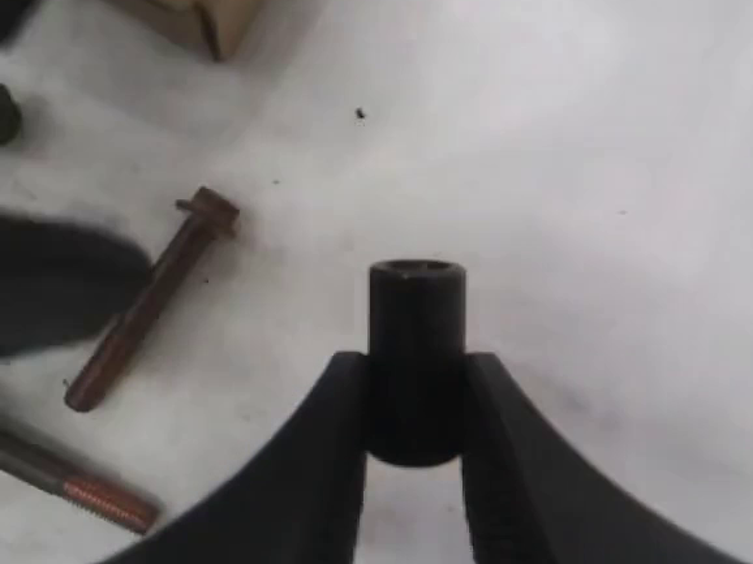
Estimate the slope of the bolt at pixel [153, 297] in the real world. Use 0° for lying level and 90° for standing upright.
2 degrees
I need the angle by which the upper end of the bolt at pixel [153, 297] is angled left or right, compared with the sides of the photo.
right by 35 degrees
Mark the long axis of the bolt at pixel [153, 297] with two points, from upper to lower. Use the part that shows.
[223, 197] and [75, 410]
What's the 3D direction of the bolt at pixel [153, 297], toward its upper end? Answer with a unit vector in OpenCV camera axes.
(0.54, -0.84, 0.01)
